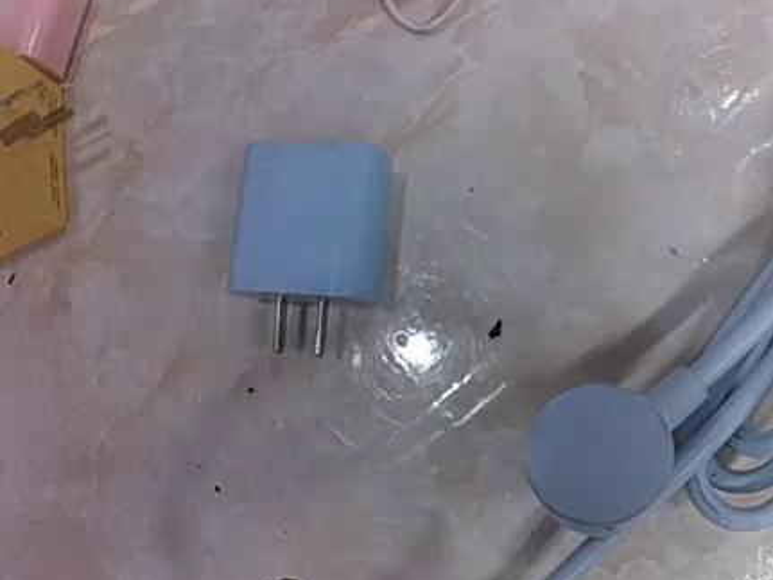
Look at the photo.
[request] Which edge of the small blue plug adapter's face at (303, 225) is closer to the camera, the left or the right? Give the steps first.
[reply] Normal (right, down, forward): (-0.21, -0.11, -0.97)
Result: Right
